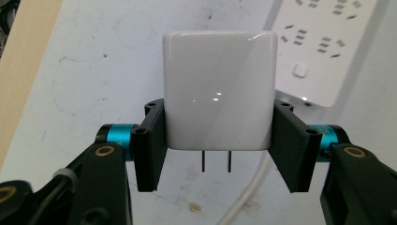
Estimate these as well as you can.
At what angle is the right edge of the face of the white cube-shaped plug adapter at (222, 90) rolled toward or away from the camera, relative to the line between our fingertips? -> 2° toward
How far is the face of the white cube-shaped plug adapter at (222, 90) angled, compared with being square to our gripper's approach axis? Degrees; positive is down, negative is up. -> -6
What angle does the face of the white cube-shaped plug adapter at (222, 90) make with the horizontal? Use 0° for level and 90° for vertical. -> 15°
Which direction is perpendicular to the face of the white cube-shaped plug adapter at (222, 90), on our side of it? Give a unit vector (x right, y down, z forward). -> [-0.03, 0.21, -0.98]
